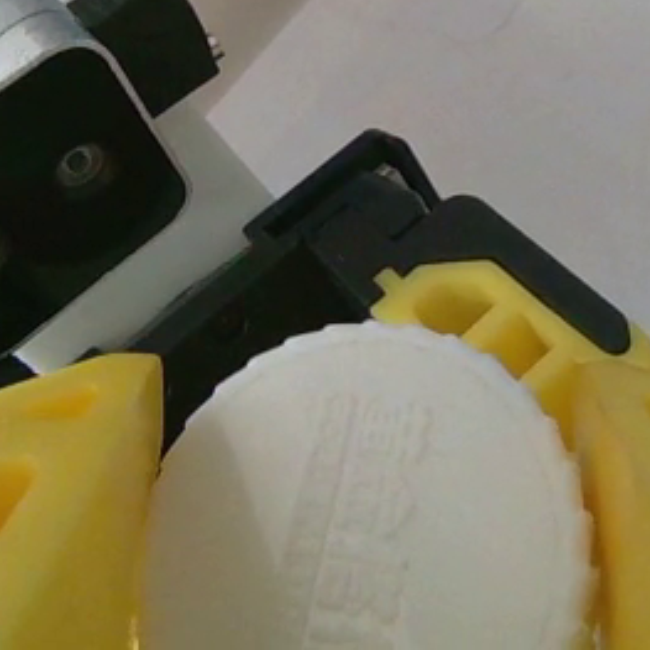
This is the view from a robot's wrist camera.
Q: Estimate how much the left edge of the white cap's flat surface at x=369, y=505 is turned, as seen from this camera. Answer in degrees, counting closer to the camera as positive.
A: -7
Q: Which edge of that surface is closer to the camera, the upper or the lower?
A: lower
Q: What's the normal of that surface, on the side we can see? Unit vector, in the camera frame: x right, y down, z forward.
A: x=-0.16, y=-0.37, z=-0.92
